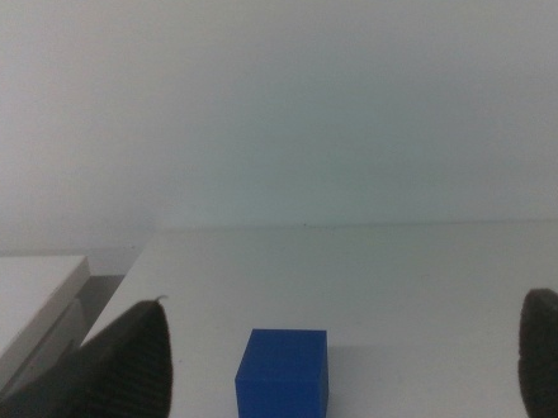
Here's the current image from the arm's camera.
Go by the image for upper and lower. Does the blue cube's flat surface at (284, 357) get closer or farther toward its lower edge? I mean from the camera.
Closer

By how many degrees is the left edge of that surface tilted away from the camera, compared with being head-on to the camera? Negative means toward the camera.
6

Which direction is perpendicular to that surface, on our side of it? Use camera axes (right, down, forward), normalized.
[-0.07, -0.91, -0.41]

